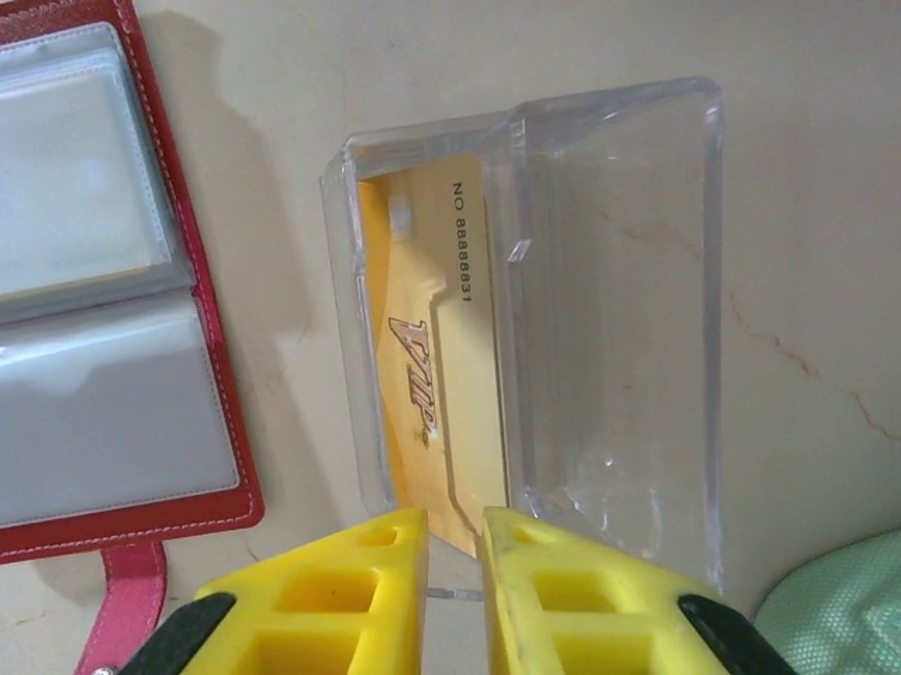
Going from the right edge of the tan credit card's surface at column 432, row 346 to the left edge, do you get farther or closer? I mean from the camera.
Farther
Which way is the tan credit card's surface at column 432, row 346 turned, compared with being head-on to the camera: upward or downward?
Down
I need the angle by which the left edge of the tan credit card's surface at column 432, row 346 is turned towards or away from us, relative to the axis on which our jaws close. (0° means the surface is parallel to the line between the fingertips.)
Away by 46 degrees
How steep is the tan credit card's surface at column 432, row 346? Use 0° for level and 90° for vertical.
42 degrees
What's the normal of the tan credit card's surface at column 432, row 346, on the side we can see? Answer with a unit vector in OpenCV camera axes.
x=-0.72, y=0.17, z=-0.67
